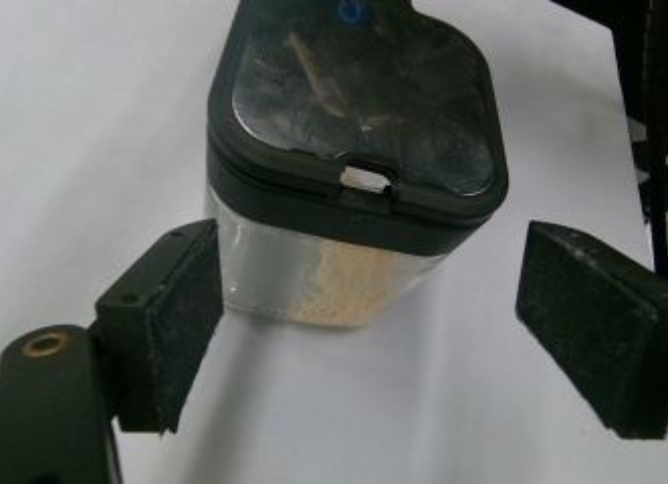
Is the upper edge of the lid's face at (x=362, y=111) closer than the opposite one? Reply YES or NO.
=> NO
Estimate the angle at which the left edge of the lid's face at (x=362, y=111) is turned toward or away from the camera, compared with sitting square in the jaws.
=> 14 deg toward
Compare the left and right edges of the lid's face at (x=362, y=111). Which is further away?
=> right
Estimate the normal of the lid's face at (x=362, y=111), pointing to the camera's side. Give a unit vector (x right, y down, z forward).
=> x=0.25, y=-0.46, z=-0.85
